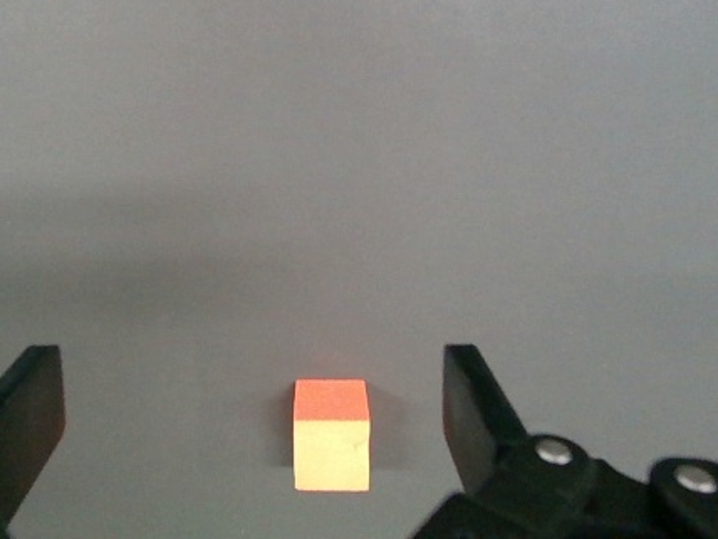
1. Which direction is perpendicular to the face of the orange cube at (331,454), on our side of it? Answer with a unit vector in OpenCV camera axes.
[0.07, 0.35, -0.93]
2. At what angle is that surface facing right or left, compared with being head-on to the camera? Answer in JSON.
{"direction": "right", "degrees": 2}
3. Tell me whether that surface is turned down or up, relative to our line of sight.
down
